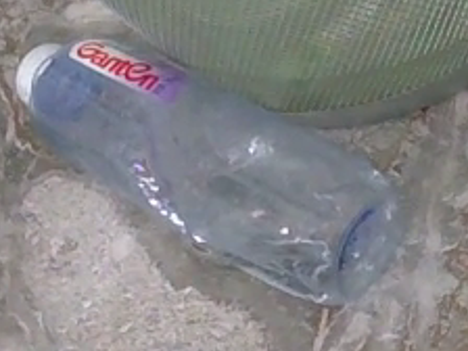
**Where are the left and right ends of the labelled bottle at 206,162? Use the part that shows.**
23,59 and 389,265

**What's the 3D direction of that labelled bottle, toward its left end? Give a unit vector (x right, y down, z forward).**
[-0.74, -0.42, 0.52]

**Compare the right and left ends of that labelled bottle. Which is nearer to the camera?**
Right.

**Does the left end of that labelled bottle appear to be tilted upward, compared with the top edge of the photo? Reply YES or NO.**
YES

